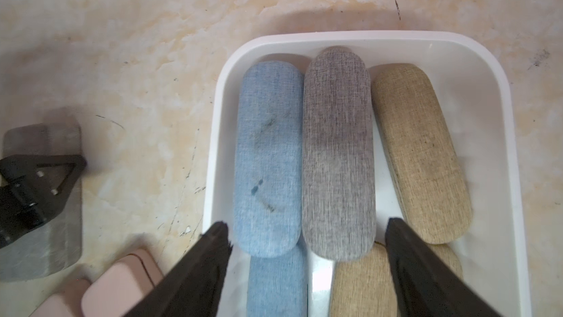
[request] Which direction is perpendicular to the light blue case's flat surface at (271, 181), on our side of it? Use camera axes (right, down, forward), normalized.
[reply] [0.03, 0.08, -1.00]
